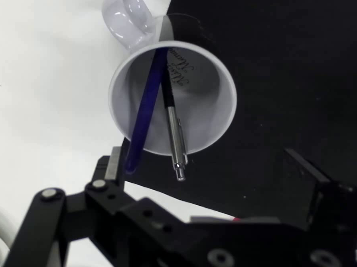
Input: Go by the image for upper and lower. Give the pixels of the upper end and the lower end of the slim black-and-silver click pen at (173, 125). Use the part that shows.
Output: (164, 70) and (183, 180)
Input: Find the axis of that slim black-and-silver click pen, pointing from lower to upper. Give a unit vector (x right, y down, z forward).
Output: (-0.16, -0.91, 0.39)
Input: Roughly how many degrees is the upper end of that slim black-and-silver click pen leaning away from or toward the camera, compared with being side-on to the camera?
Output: away from the camera by 26°
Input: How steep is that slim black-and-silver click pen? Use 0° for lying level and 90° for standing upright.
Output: 56°
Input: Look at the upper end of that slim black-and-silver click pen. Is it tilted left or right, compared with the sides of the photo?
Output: left
